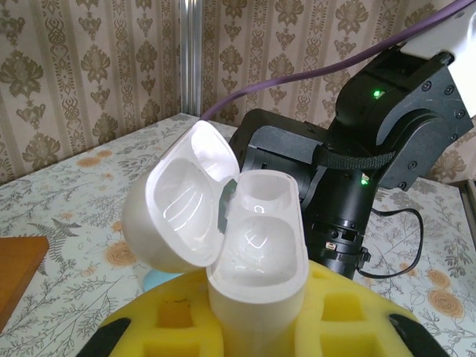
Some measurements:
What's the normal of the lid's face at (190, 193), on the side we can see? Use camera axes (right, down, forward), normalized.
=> [0.82, -0.46, -0.34]
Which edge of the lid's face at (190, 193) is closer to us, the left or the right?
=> Left.
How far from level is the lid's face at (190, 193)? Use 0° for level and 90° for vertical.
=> 51 deg.
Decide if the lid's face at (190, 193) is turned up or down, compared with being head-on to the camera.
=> Up.
